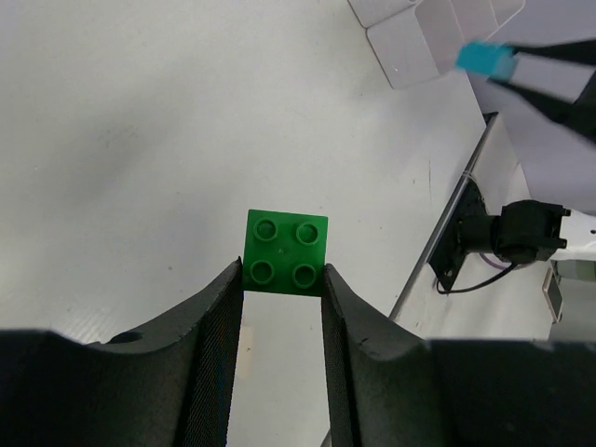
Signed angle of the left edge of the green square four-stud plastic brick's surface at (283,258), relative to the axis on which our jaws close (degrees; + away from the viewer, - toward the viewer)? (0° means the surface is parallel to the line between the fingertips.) -1
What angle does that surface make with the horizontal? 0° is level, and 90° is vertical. 39°.
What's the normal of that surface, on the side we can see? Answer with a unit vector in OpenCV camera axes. x=0.02, y=-0.05, z=-1.00
